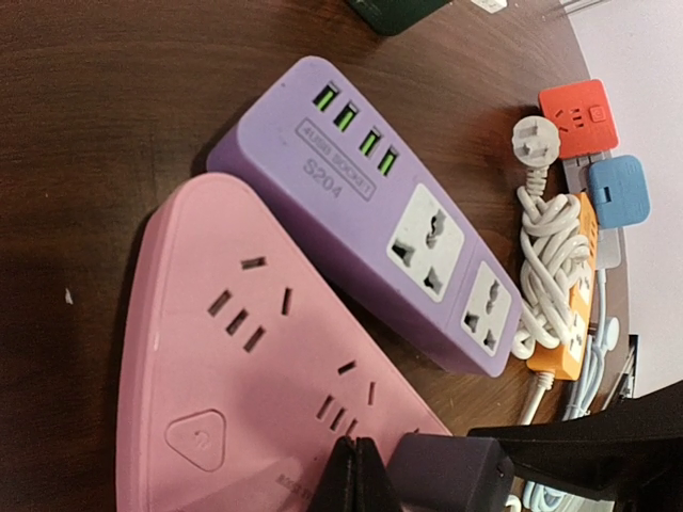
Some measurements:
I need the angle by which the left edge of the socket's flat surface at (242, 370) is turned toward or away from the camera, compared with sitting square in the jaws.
42° toward the camera
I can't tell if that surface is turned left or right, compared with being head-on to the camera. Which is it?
Right
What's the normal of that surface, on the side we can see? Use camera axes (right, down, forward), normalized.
(0.64, -0.17, -0.75)
